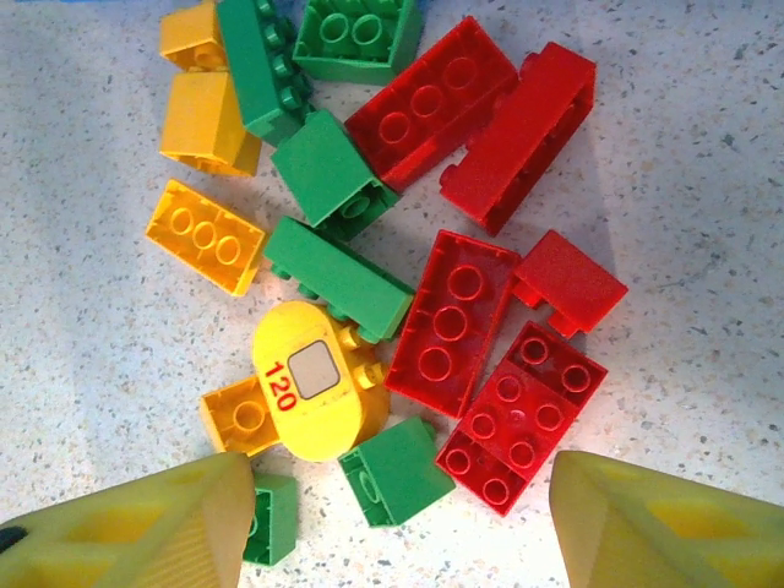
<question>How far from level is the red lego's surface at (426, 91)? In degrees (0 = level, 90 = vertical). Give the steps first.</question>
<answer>Normal (right, down, forward): (-0.37, -0.10, -0.92)
Up: (-0.35, -0.08, -0.93)
Result: 2 deg</answer>
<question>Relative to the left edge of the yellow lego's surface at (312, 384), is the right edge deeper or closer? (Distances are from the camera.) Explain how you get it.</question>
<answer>Normal (right, down, forward): (-0.34, -0.09, -0.94)
Result: Closer</answer>
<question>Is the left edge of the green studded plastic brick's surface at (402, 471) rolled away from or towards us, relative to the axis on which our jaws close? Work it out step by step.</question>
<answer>Normal (right, down, forward): (0.32, -0.43, -0.84)
Line between the fingertips: (1.00, -0.01, -0.01)
Result: Towards</answer>
